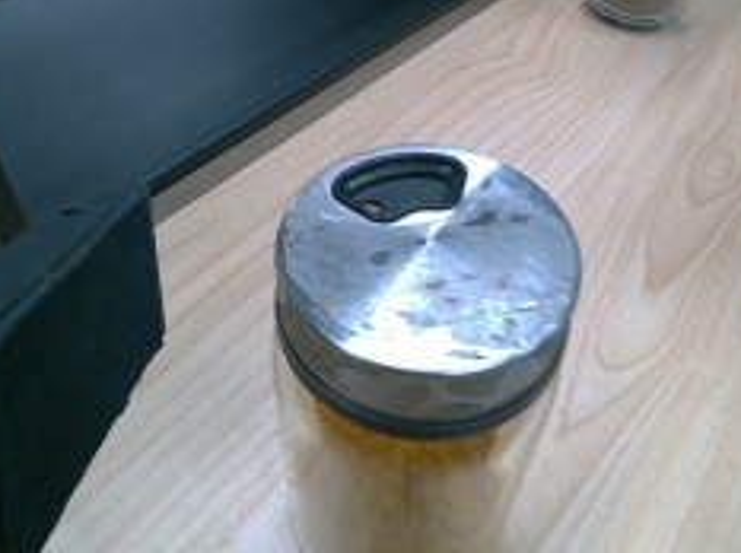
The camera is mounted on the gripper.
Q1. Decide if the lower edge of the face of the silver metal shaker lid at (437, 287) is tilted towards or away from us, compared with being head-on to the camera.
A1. Towards us.

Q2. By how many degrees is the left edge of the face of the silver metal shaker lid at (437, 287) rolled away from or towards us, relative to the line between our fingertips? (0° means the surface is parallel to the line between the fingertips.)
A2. 4 deg towards us.

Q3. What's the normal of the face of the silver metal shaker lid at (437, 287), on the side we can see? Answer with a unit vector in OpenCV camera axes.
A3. [0.04, -0.61, -0.79]

